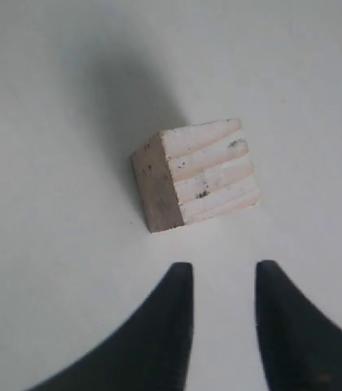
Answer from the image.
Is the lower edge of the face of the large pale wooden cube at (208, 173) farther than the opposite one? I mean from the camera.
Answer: Nope.
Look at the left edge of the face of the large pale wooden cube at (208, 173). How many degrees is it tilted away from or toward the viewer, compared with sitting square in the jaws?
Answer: Toward by 27 degrees.
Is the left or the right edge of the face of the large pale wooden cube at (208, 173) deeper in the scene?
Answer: Right.
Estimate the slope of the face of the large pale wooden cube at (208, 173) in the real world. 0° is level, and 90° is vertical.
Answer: 1 degree.
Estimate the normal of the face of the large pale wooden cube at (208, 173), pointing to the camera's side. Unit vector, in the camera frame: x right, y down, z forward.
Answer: [0.37, -0.18, -0.91]
